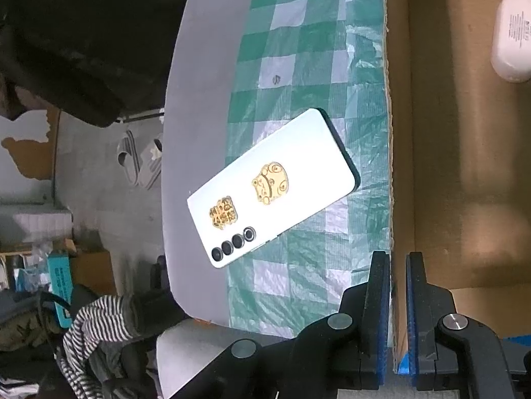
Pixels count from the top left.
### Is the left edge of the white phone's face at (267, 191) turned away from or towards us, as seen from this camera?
Away

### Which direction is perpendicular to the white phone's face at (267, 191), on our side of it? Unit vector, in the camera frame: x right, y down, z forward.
[-0.50, 0.02, -0.87]

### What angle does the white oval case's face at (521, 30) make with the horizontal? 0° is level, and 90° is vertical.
2°

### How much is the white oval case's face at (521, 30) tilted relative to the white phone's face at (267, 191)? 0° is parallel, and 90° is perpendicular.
3°

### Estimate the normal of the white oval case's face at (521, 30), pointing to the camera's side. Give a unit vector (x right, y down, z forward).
[-0.55, 0.03, -0.84]

